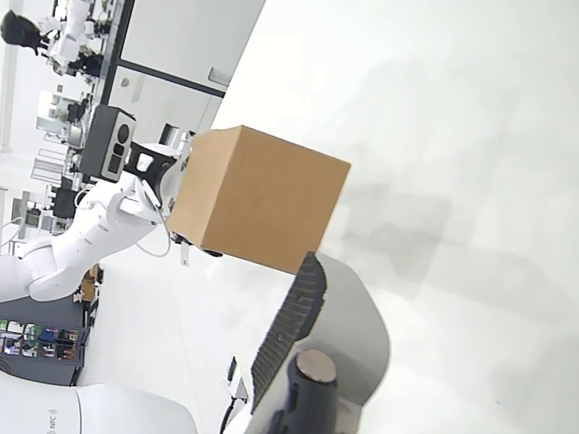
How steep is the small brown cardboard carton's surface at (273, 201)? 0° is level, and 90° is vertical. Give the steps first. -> Normal (right, down, forward): (0.42, 0.16, -0.90)
Up: (-0.77, -0.23, -0.59)
Result: 80 deg.
